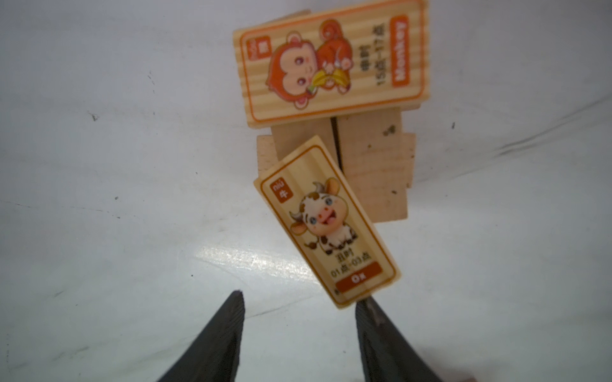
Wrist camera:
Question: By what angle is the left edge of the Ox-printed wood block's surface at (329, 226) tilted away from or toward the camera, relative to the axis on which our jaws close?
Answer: 6° away from the camera

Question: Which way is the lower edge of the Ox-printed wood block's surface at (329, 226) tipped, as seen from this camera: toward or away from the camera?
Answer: Away from the camera

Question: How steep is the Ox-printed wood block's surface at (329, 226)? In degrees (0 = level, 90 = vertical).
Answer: 1°

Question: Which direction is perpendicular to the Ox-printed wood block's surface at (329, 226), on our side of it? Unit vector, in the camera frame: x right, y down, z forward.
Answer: (-0.07, 0.27, -0.96)

